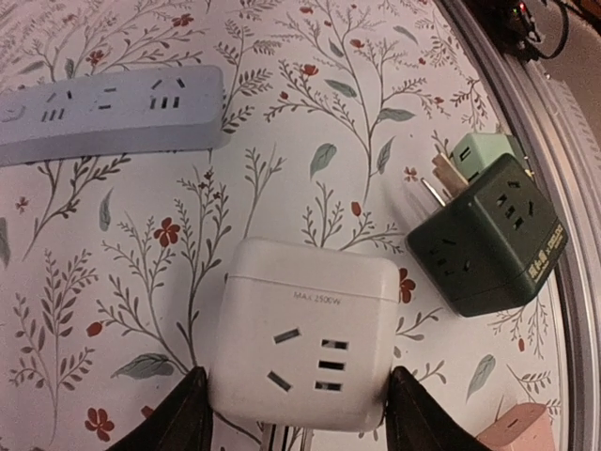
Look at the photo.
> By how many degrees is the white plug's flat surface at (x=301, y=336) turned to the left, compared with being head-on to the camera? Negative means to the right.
-4
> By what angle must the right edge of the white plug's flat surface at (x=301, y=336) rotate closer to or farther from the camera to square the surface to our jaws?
Turn it 3 deg closer to the camera.
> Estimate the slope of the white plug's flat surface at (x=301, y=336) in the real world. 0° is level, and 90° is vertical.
5 deg.
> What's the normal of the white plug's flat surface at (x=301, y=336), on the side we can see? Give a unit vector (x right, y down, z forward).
x=0.06, y=-0.33, z=-0.94
